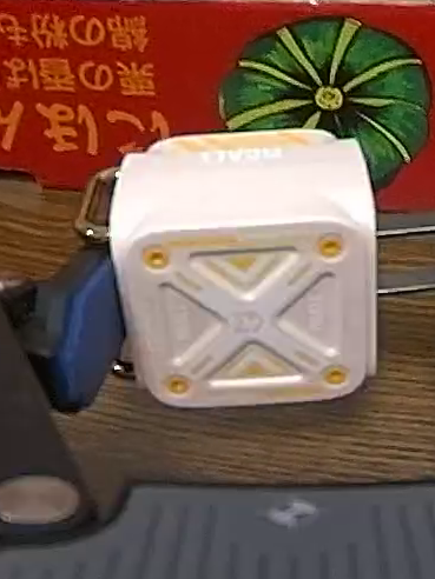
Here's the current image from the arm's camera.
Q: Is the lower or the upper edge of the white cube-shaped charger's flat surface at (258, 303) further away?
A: Lower.
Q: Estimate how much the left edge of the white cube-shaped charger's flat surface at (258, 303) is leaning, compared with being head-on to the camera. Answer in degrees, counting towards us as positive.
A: 3
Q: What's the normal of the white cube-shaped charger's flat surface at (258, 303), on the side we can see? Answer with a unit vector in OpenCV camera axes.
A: x=0.01, y=0.55, z=-0.84
